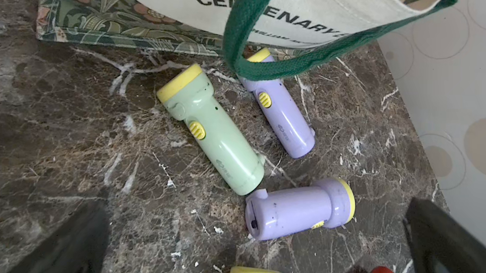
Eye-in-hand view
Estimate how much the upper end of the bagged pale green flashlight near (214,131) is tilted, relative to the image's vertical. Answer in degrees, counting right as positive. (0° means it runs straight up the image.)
-36
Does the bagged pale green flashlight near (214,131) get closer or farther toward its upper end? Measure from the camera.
closer
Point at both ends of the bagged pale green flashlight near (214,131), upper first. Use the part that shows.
(175,77) and (255,187)
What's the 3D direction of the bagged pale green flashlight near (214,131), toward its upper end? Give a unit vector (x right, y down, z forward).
x=-0.58, y=-0.74, z=-0.33
